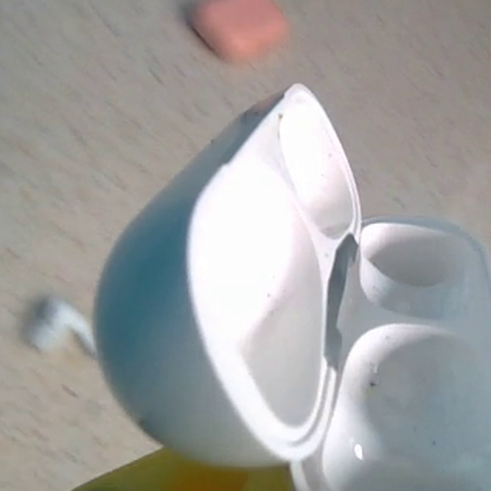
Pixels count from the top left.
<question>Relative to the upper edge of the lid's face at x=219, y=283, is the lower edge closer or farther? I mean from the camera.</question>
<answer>Closer.</answer>
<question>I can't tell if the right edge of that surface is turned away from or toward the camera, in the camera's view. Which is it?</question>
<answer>Away from the camera.</answer>
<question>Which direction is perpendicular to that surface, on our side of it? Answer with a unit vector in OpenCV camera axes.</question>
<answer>(0.85, -0.32, -0.42)</answer>
